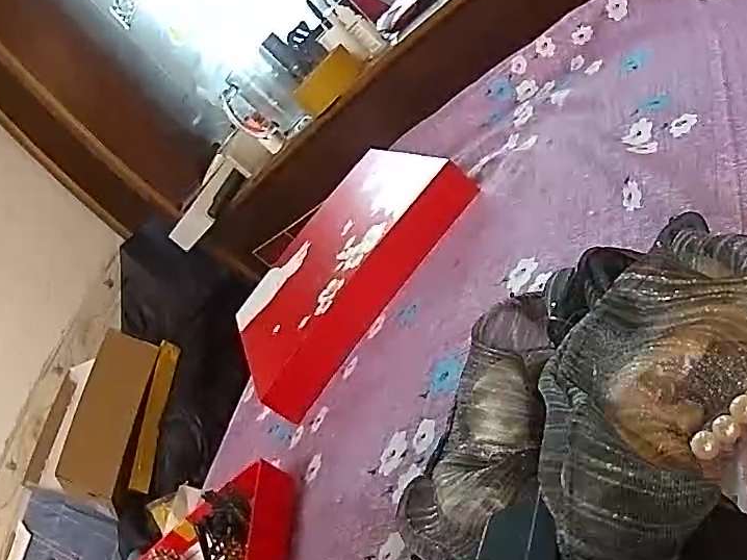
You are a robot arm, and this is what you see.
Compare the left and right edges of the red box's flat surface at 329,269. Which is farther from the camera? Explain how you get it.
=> Normal (right, down, forward): (-0.72, -0.59, -0.36)
Result: The left edge.
